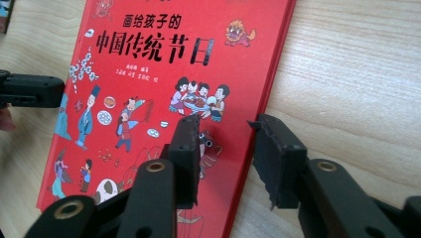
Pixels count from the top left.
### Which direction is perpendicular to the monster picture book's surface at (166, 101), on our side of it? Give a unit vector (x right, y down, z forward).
[-0.46, -0.09, -0.89]

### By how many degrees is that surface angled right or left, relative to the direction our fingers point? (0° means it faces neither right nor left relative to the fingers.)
30° left

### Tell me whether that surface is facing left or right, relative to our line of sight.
left

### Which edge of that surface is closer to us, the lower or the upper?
lower

